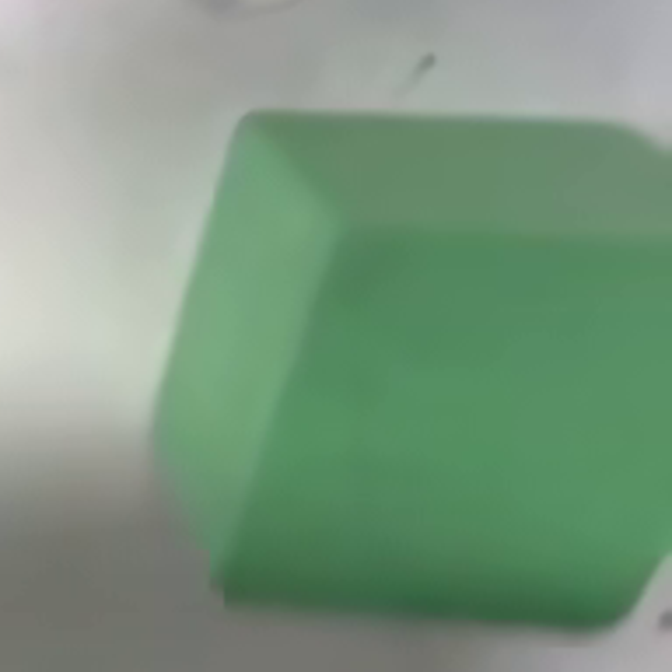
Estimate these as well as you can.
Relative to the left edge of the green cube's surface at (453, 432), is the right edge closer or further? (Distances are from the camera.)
further
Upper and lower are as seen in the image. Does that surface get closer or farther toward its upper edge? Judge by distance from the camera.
closer
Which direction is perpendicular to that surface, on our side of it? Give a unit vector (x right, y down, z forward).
x=0.24, y=0.41, z=-0.88
